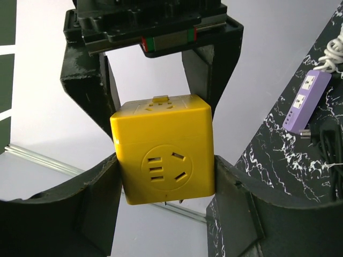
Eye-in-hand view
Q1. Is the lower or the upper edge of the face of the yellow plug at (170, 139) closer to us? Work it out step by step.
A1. Normal (right, down, forward): (0.02, 0.29, -0.96)
Result: The upper edge.

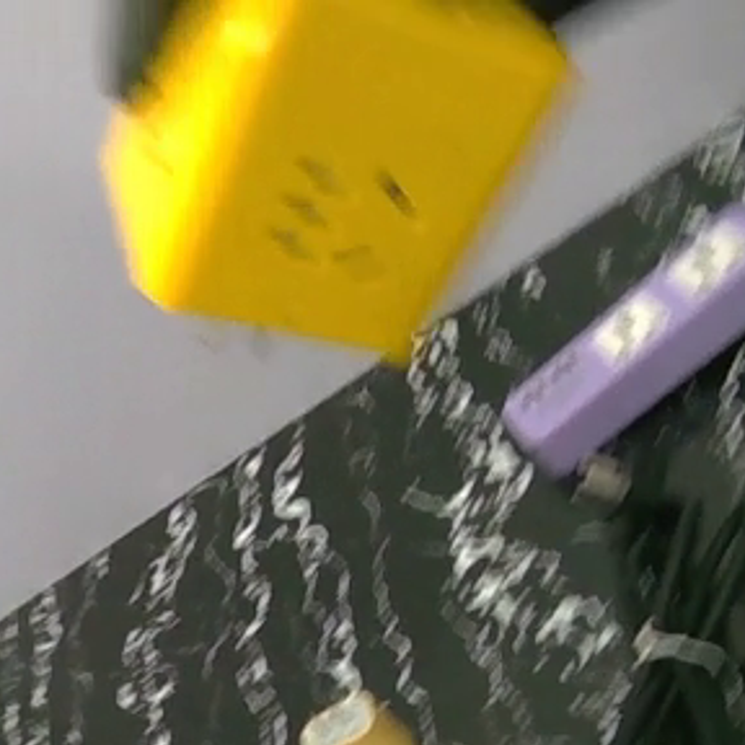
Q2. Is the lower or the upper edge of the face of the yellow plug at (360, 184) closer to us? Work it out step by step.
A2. Normal (right, down, forward): (0.26, 0.58, -0.77)
Result: The upper edge.

